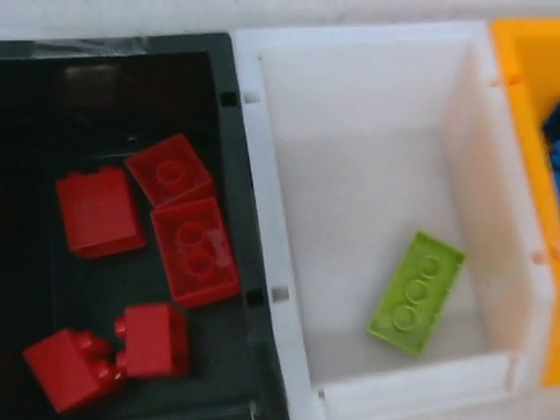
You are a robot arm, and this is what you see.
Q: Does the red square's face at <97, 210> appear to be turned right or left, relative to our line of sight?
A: Left.
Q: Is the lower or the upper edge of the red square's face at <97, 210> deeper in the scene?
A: The upper edge.
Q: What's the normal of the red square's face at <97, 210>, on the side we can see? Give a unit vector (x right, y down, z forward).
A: (-0.09, -0.40, -0.91)
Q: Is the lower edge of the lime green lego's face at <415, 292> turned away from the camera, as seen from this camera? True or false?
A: False.
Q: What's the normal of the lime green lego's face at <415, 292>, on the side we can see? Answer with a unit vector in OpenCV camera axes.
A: (-0.12, -0.41, -0.91)
